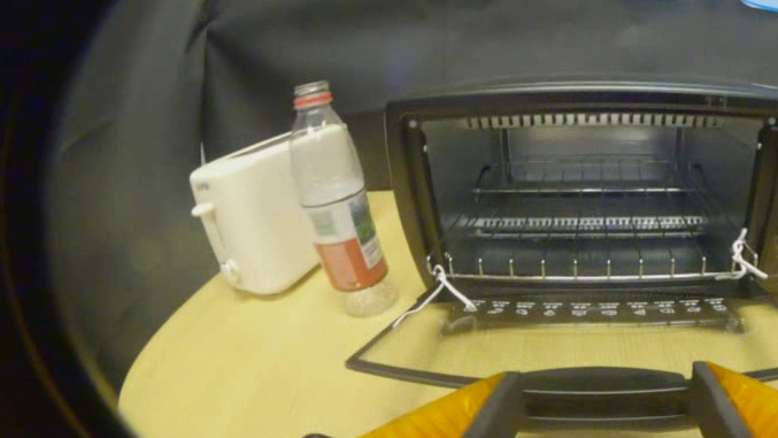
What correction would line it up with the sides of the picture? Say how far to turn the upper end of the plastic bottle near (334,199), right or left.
turn it 14° right
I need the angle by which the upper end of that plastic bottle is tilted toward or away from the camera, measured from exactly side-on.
14° toward
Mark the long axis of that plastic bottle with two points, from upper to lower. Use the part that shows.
(316,81) and (375,314)
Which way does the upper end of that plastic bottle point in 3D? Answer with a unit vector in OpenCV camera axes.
x=-0.22, y=-0.93, z=-0.30
